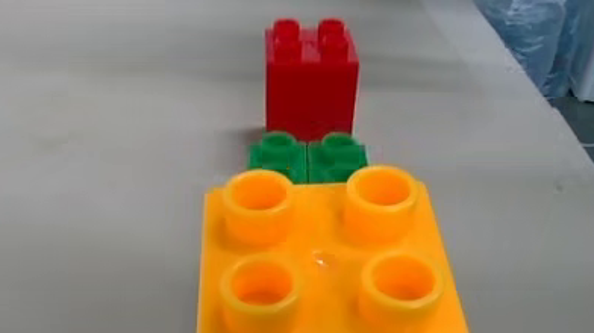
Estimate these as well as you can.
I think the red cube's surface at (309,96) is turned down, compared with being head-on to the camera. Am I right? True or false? True
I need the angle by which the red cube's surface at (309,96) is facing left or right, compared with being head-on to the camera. 6° right
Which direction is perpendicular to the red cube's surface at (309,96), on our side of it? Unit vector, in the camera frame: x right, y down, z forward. (0.08, 0.37, -0.93)
